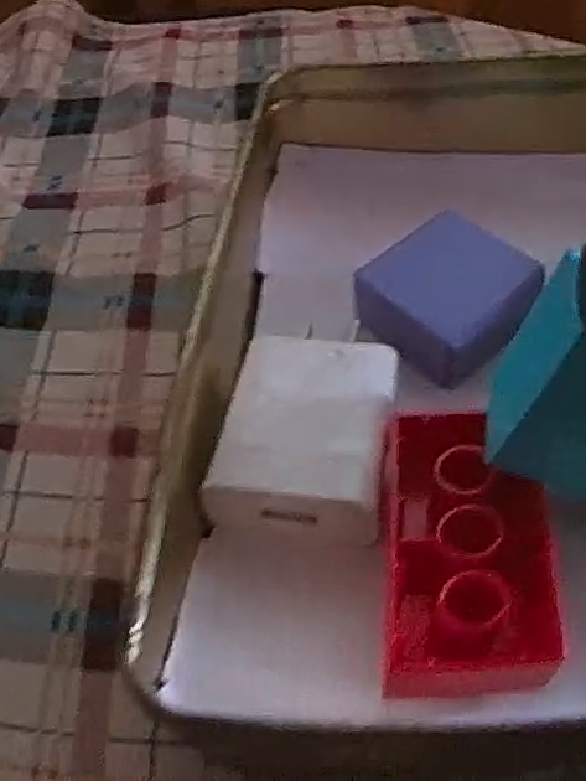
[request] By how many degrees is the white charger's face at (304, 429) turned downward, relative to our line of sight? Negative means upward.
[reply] -35
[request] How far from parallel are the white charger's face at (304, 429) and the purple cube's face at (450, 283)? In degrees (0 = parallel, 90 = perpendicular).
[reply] 4°
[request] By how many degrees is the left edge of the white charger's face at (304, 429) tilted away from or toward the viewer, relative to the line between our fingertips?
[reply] away by 7°
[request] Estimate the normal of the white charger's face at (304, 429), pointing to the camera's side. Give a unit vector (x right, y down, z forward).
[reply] x=-0.08, y=-0.61, z=-0.79
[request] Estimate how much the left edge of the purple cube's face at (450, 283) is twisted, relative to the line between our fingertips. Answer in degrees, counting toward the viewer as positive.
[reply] -6
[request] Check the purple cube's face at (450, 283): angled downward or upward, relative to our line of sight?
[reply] up
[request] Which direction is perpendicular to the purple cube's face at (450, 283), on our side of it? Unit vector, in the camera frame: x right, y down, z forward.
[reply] x=-0.06, y=-0.55, z=-0.83
